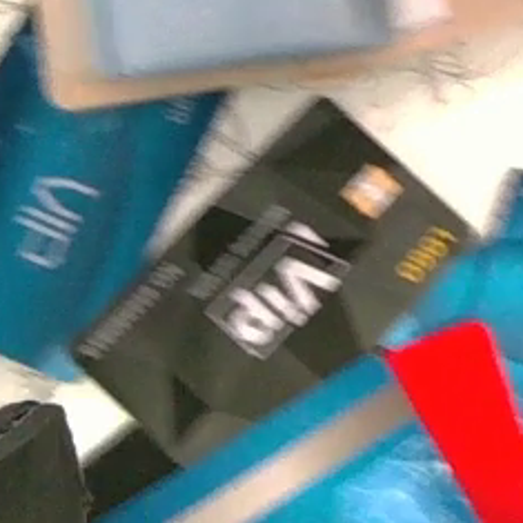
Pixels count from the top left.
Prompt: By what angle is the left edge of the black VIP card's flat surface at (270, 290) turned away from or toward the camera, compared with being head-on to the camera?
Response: 3° away from the camera

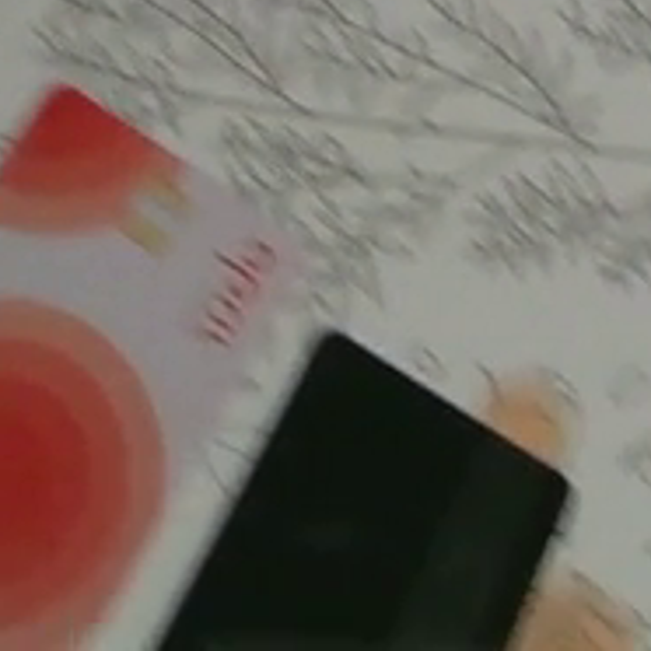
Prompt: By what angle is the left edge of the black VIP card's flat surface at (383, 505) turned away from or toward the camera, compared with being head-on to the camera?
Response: 19° toward the camera

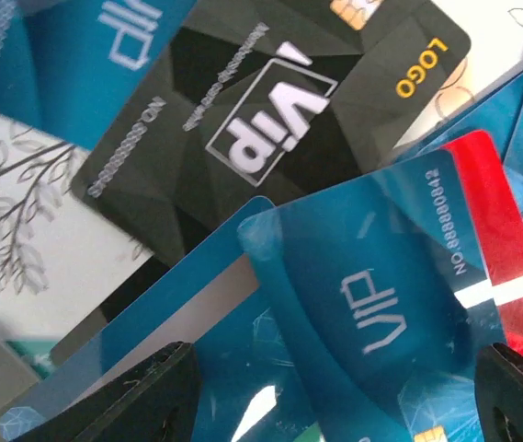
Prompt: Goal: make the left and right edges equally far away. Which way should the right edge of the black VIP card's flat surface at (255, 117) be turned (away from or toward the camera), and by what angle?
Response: turn it 6° away from the camera

